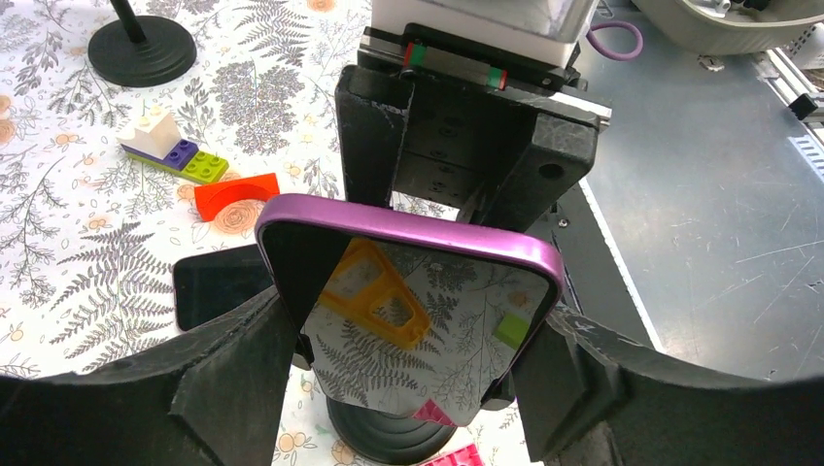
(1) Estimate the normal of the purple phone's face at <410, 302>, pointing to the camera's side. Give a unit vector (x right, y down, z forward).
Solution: x=-0.15, y=0.72, z=-0.67
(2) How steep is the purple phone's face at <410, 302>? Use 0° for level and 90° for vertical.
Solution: 79 degrees
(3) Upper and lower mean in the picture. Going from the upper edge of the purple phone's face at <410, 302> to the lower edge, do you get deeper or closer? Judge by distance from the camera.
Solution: deeper
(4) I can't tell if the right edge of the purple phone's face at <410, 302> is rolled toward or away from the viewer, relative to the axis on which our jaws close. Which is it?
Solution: toward the viewer
